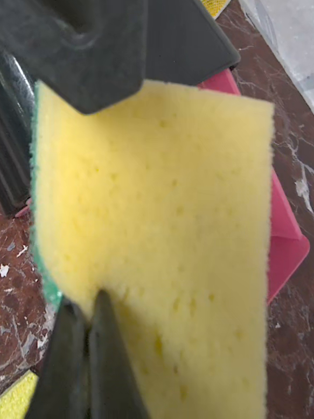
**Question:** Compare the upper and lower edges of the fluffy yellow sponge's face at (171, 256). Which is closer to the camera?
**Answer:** upper

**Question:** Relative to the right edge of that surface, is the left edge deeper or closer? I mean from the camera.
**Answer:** closer

